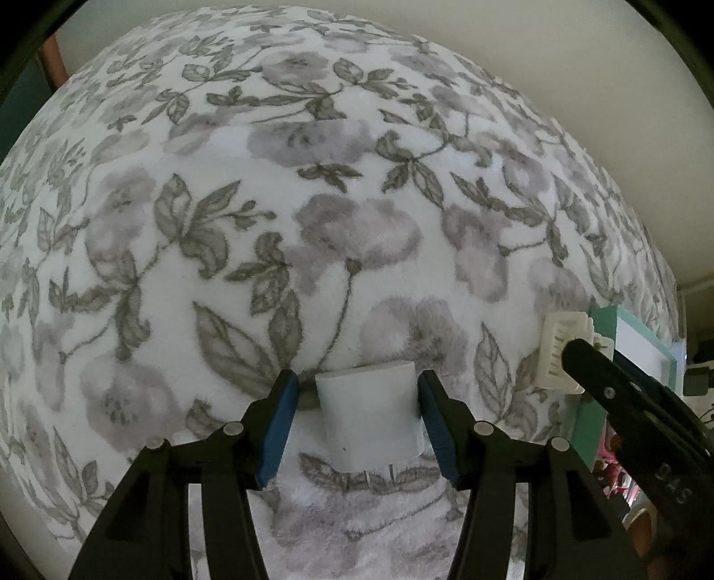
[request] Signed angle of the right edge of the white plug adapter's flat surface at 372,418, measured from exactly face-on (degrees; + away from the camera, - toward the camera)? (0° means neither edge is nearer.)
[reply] 9
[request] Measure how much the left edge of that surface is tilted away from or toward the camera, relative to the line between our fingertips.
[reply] Toward by 4°.
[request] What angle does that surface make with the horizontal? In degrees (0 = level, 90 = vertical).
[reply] 9°.
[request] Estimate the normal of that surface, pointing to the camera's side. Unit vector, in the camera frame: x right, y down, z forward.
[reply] x=0.09, y=-0.12, z=-0.99
